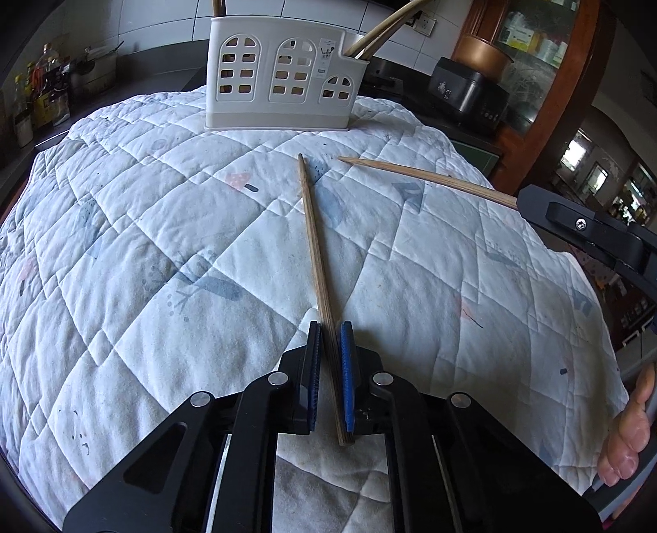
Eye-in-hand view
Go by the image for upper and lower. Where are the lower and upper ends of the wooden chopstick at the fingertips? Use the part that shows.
[348, 445] and [301, 153]
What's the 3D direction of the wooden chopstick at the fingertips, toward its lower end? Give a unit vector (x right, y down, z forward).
x=0.15, y=0.80, z=-0.59
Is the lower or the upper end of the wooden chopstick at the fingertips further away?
upper
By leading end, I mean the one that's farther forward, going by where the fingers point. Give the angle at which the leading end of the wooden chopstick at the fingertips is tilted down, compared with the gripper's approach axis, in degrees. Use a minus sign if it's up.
-38
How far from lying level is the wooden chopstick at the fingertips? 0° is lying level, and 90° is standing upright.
0 deg
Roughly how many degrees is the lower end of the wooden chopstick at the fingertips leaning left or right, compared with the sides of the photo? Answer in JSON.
{"direction": "right", "degrees": 9}
